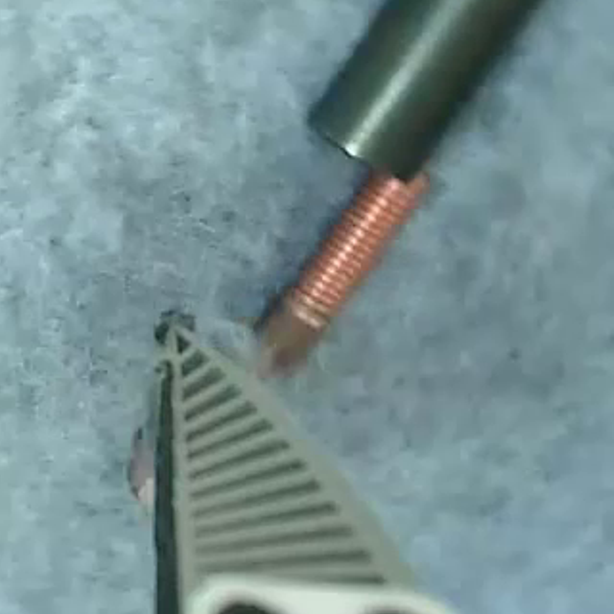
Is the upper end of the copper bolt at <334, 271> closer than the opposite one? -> Yes
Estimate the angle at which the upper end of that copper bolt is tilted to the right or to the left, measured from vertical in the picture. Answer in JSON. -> {"direction": "right", "degrees": 37}
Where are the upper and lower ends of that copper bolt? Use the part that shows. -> <412, 167> and <260, 370>
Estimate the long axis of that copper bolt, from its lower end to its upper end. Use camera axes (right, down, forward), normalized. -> [0.56, -0.79, -0.23]
